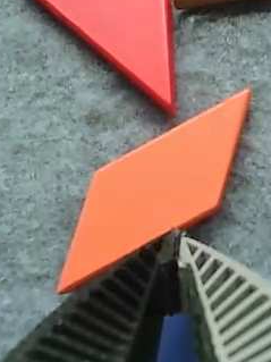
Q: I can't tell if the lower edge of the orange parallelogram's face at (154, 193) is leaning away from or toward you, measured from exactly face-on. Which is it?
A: toward
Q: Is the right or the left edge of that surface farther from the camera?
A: left
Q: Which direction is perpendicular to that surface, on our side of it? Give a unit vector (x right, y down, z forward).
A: [-0.24, -0.20, -0.95]
